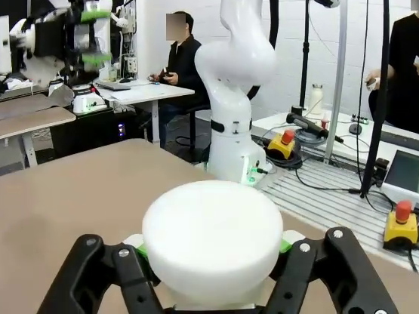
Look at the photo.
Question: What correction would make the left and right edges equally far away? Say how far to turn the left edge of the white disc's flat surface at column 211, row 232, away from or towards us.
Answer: turn it towards us by 5 degrees

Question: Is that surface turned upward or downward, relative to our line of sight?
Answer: upward

